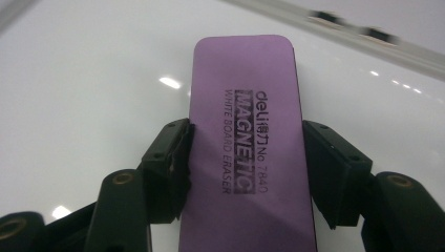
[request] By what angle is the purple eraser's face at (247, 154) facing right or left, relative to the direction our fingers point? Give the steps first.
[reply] Normal (right, down, forward): (-0.07, -0.31, -0.95)
Fingers: (-0.01, -0.31, 0.95)
Result: 6° left
